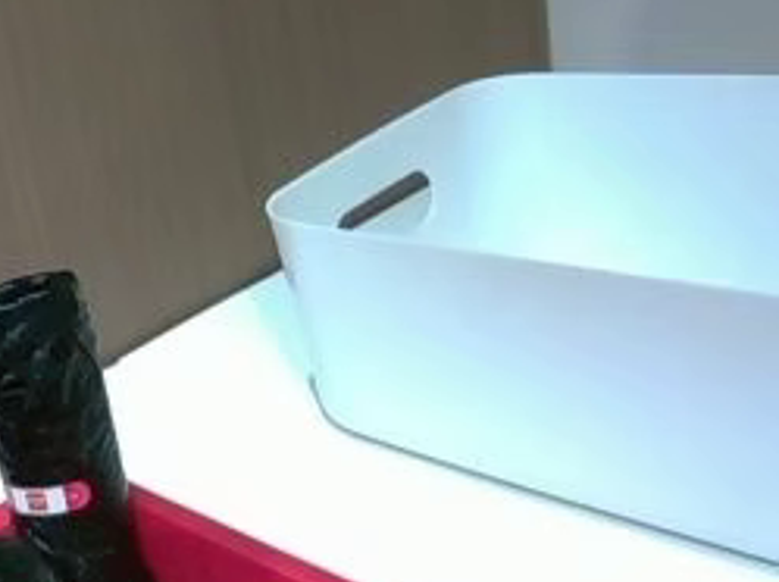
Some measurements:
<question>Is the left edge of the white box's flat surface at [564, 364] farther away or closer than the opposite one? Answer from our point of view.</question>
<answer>Farther away</answer>
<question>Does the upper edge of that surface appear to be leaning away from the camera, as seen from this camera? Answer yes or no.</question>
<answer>No</answer>
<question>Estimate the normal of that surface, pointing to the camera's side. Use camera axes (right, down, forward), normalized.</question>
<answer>(-0.55, 0.52, -0.65)</answer>
